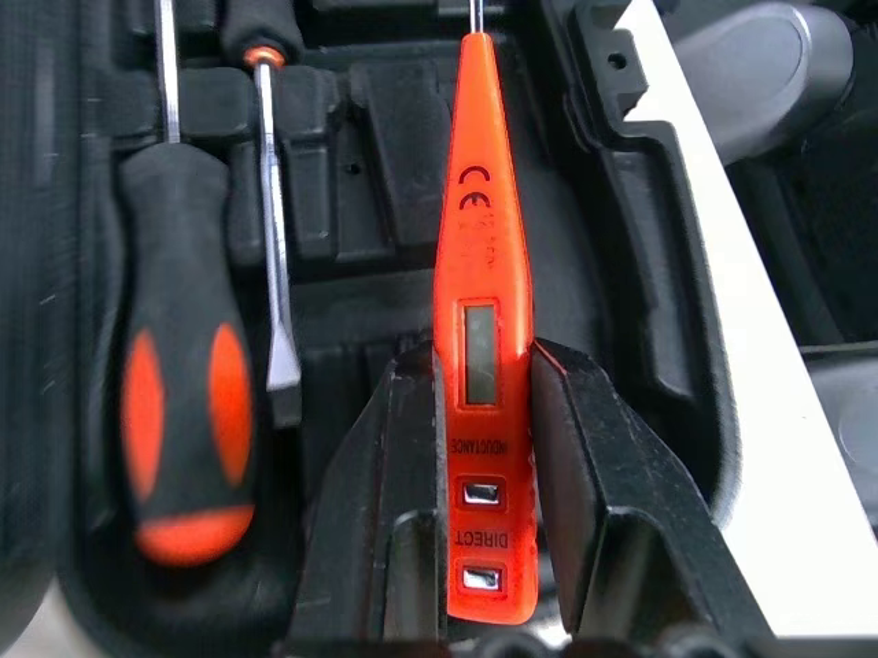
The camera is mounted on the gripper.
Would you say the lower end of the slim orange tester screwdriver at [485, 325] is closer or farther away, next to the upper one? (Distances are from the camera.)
Closer

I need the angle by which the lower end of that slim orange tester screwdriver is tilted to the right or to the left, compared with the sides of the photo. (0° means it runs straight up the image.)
2° right

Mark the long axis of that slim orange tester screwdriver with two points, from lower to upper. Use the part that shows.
[493, 624] and [476, 25]

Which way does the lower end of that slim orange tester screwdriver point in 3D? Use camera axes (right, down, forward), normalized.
(0.02, 0.99, -0.10)

